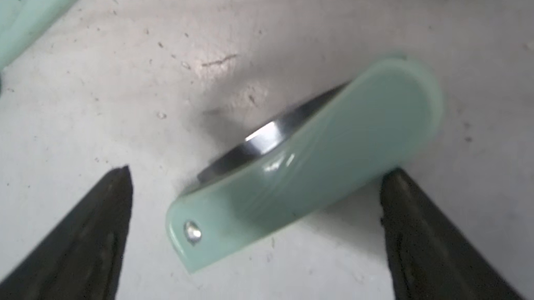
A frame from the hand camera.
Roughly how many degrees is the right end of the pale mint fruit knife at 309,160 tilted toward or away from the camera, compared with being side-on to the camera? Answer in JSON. {"direction": "toward", "degrees": 32}
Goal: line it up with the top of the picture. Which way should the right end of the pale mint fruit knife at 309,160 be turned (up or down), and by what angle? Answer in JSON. {"turn": "down", "degrees": 32}
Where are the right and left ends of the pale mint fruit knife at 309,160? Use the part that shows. 437,81 and 170,246
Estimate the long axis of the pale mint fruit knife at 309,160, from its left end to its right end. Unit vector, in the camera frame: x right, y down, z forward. x=0.74, y=-0.42, z=-0.53
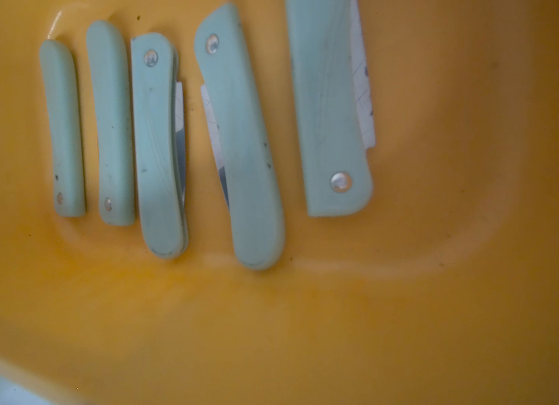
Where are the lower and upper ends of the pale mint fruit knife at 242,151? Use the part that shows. 266,268 and 211,7
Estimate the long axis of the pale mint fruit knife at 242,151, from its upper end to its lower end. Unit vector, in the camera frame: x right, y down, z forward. x=0.22, y=0.98, z=0.01
